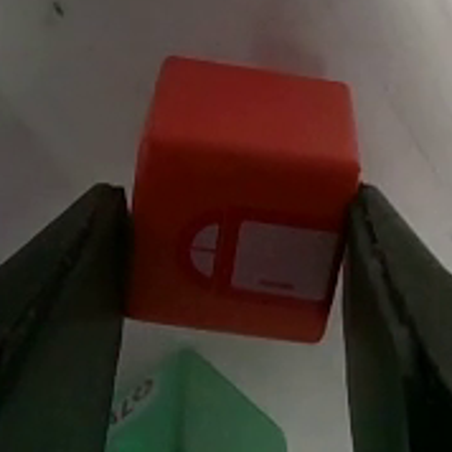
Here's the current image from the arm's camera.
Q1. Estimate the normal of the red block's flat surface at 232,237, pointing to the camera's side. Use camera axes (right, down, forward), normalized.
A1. x=-0.04, y=0.47, z=-0.88

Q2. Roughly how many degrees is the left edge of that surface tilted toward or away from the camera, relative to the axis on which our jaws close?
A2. 0°

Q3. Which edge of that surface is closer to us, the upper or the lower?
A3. upper

